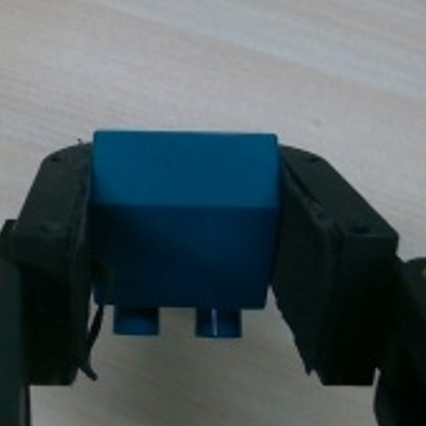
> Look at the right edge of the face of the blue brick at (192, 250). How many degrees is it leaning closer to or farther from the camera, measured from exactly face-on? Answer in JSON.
{"direction": "farther", "degrees": 5}
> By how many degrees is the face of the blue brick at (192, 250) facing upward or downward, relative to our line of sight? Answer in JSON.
{"direction": "down", "degrees": 32}
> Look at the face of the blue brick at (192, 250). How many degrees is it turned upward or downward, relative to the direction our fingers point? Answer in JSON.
{"direction": "down", "degrees": 4}
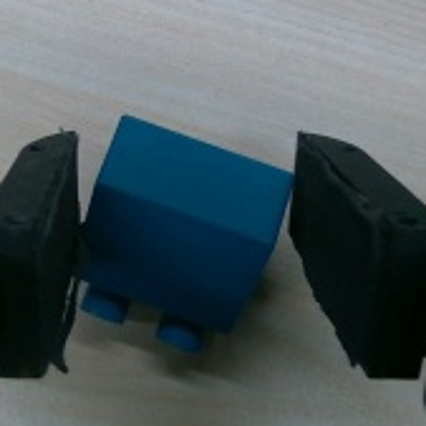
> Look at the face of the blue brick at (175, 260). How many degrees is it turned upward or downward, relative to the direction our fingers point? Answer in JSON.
{"direction": "down", "degrees": 1}
